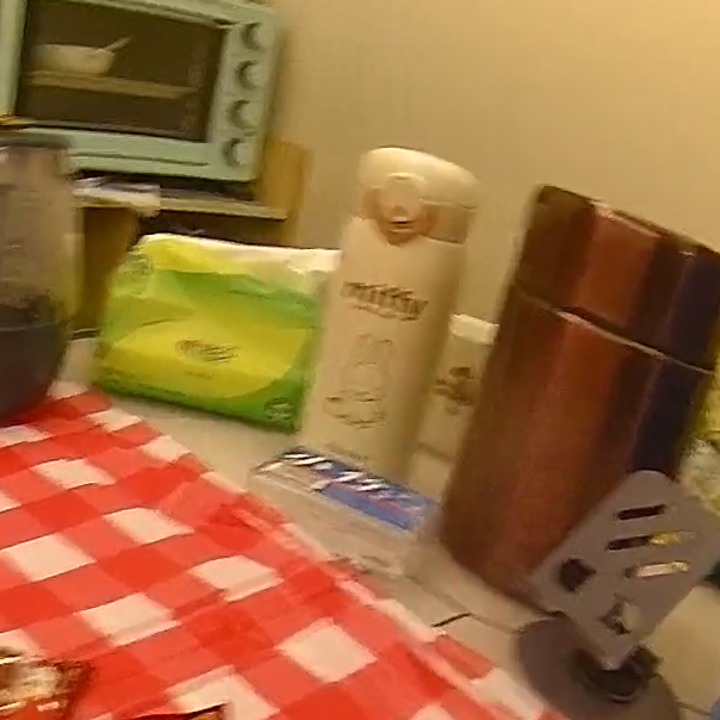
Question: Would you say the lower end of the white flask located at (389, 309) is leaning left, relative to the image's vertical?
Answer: Yes.

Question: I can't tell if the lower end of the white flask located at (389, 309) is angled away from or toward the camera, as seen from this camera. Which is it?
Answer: Away.

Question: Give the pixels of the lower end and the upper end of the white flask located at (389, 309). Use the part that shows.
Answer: (347, 466) and (426, 152)

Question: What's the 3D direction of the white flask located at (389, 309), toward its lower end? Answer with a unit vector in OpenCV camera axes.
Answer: x=-0.25, y=0.93, z=0.26

